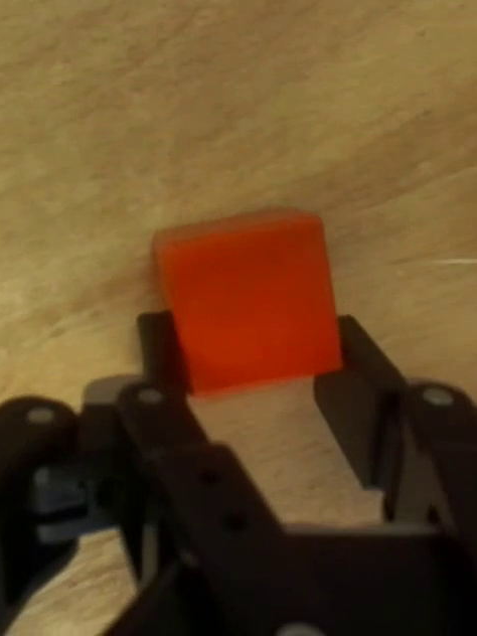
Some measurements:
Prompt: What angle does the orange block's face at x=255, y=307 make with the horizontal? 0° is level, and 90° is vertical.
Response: 4 deg

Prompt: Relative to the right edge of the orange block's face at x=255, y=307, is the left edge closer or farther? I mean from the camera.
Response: closer

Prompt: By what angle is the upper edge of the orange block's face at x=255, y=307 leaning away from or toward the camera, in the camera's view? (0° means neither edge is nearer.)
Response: 8 deg toward the camera

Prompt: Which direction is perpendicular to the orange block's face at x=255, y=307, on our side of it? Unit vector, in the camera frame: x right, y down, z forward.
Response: [0.17, 0.16, -0.97]

